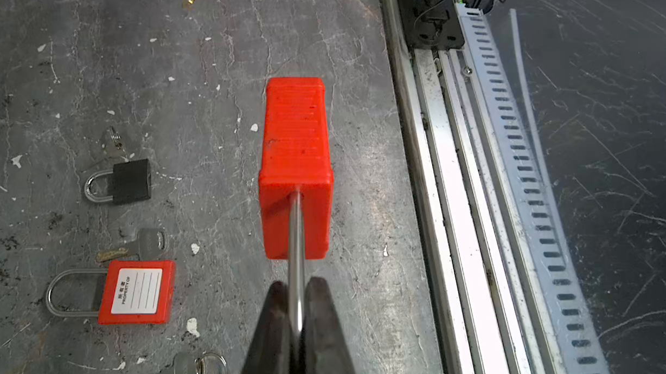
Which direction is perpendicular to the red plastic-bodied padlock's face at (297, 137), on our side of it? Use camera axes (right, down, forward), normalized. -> (0.05, -0.65, -0.76)
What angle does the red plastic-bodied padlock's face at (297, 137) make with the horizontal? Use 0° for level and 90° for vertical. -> 24°
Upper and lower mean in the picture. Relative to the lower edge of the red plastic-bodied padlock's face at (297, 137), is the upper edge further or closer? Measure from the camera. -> Further
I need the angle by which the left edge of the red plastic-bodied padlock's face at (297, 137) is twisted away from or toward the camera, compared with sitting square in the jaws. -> Away by 1°
